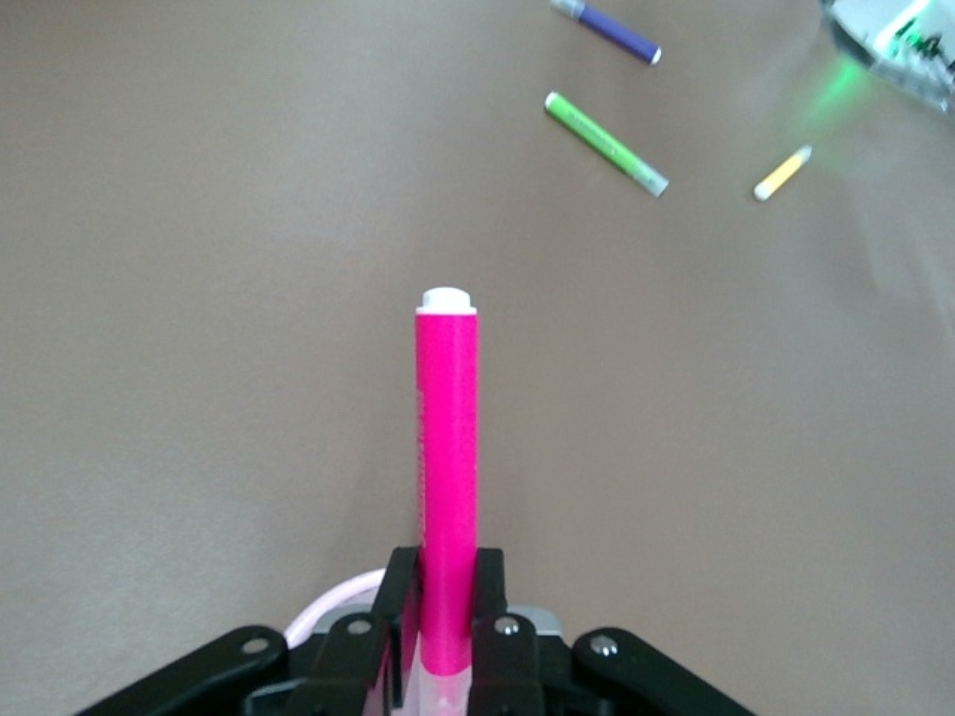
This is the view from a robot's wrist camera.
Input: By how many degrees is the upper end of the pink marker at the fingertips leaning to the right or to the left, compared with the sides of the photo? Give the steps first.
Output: Ends: upper x=448, y=288; lower x=449, y=676
Result: 0°
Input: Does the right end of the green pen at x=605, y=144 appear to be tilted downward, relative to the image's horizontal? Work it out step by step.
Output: Ends: right x=663, y=189; left x=546, y=98
Result: yes
